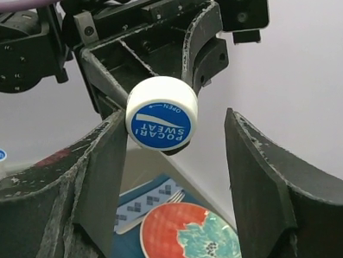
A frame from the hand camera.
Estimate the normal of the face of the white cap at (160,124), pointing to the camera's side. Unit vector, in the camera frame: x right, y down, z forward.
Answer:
x=-0.07, y=0.61, z=-0.79
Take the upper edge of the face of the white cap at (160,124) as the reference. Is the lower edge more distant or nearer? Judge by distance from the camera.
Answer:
more distant
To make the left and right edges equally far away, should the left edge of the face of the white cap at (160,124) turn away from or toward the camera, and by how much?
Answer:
turn it toward the camera by 7 deg
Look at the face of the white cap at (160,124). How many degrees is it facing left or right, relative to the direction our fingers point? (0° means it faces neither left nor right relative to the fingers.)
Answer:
left by 3 deg
